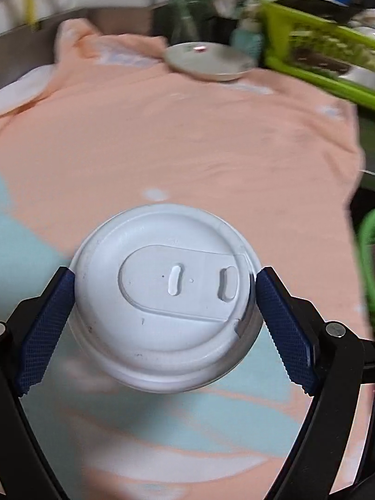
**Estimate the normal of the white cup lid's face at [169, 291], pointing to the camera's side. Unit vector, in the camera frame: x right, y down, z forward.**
(0.08, -0.46, -0.88)

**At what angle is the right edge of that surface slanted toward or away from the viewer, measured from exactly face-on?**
Away from the viewer by 2 deg.

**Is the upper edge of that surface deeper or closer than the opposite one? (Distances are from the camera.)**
Deeper.

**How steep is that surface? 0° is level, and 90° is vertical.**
7 deg.

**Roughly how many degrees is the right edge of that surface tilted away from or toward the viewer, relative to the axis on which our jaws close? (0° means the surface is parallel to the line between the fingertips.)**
0 deg.

